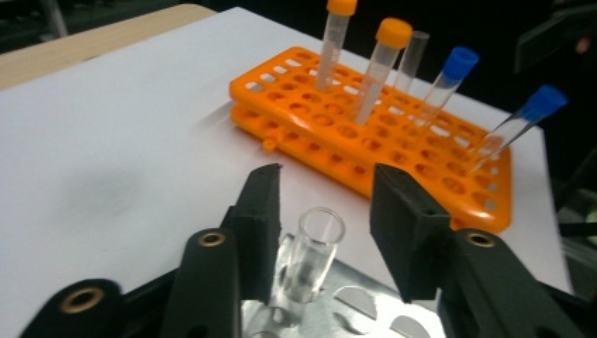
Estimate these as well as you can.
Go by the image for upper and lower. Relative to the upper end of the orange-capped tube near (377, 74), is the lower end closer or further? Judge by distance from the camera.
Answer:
Further.
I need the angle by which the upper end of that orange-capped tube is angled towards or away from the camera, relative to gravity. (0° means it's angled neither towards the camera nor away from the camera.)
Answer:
3° towards.
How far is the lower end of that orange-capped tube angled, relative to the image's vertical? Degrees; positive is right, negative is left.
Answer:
-24
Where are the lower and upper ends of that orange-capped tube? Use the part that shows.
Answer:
(356, 122) and (400, 20)
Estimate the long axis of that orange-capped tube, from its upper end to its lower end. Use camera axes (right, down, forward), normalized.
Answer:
(-0.19, 0.64, 0.74)
